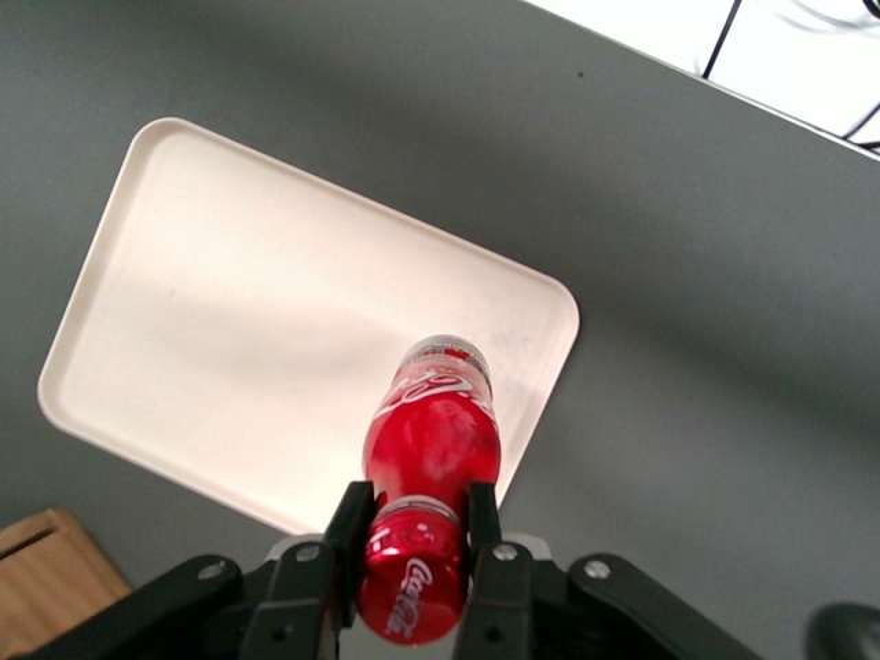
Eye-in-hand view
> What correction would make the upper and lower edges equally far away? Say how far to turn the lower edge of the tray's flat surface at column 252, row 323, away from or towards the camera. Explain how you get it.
Normal (right, down, forward): (-0.04, 0.03, -1.00)
Result: Turn it towards the camera by 1 degree
